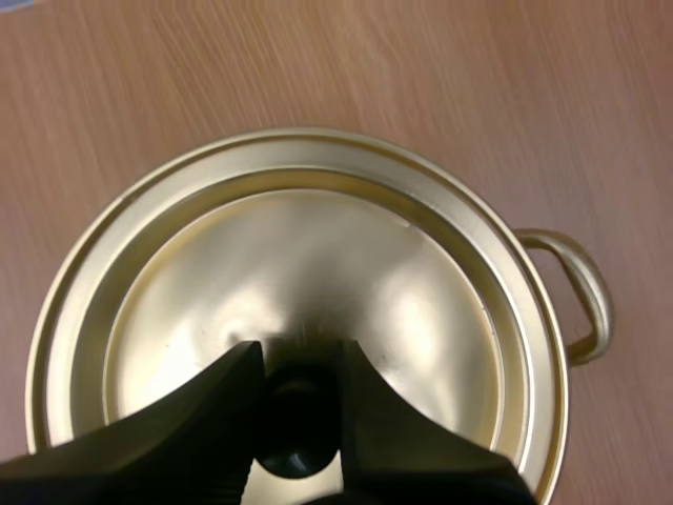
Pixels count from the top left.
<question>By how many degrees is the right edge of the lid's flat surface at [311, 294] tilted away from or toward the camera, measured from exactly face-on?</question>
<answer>5° toward</answer>
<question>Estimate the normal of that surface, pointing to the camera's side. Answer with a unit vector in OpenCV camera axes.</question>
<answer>[-0.03, -0.01, -1.00]</answer>
